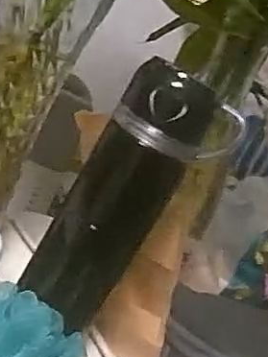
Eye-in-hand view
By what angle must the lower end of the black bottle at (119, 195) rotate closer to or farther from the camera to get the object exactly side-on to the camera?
turn it 14° closer to the camera

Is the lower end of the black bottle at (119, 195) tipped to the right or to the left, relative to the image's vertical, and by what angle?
33° to the left

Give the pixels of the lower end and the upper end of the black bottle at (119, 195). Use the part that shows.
(40, 312) and (194, 77)

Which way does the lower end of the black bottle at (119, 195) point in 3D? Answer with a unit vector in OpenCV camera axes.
(-0.55, 0.82, 0.19)

